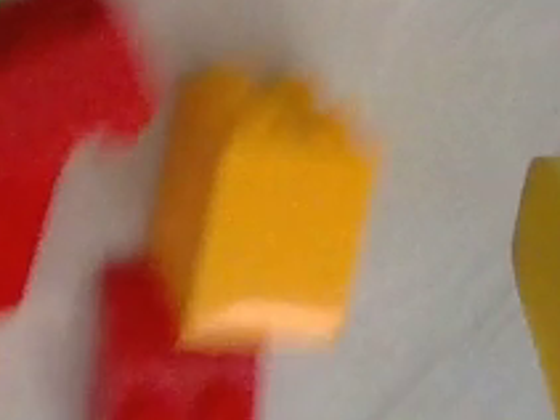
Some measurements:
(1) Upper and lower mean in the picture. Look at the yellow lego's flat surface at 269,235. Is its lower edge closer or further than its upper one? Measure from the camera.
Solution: Further
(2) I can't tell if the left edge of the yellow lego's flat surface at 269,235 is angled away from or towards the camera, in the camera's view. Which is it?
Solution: Towards the camera
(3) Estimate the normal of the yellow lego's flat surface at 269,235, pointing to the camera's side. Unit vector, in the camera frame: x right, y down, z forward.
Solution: (0.33, 0.44, -0.83)
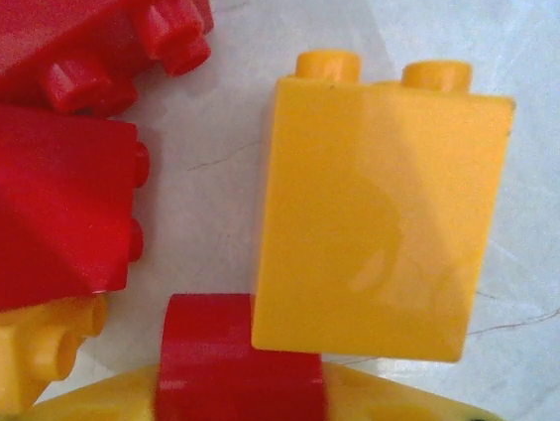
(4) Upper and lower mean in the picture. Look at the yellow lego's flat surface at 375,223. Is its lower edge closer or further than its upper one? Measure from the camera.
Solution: Further
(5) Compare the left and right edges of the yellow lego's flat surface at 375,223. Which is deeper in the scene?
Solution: The right edge
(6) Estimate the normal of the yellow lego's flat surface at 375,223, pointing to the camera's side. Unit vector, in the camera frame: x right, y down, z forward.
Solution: (0.08, 0.15, -0.99)
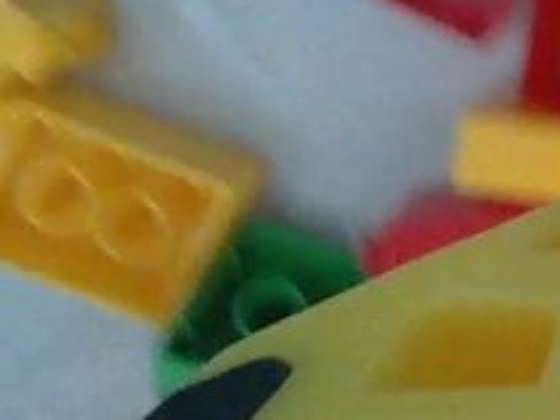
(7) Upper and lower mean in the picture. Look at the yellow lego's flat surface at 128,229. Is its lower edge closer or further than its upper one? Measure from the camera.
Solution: Further
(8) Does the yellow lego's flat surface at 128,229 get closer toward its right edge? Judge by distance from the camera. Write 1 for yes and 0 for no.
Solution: 1
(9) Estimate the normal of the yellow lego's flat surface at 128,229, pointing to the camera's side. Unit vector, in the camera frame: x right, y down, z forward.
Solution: (-0.35, 0.21, -0.91)
